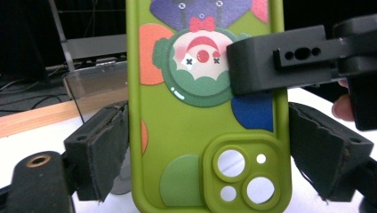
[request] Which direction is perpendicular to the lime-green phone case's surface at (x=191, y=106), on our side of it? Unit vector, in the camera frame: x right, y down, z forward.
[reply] (-0.01, -0.11, -0.99)
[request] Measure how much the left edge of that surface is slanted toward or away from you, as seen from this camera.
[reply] 0°
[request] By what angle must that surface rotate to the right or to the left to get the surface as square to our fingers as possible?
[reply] turn it right by 1°
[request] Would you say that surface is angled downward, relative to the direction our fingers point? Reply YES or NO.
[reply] NO
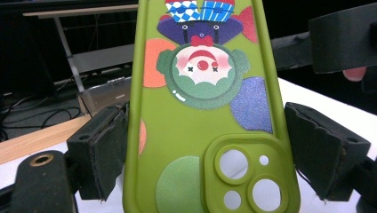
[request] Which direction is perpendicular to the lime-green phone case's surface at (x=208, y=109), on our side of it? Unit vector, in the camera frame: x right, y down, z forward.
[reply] (0.01, -0.34, -0.94)
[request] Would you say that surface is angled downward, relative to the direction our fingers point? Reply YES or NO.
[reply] NO
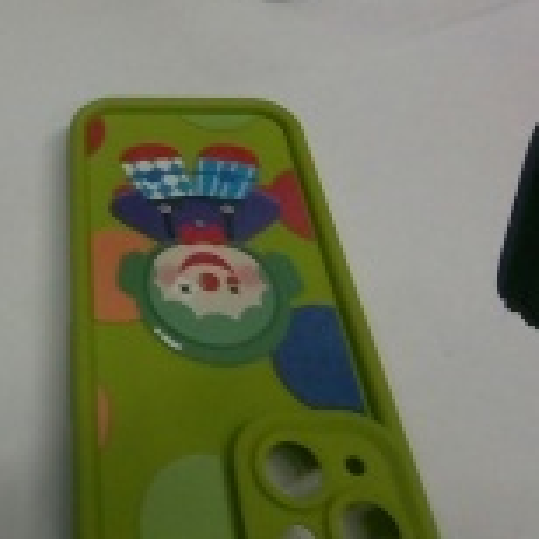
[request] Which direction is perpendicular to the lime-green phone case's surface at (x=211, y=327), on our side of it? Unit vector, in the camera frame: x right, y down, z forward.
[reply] (0.21, -0.60, -0.77)
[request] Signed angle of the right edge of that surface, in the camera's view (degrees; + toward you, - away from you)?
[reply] -11
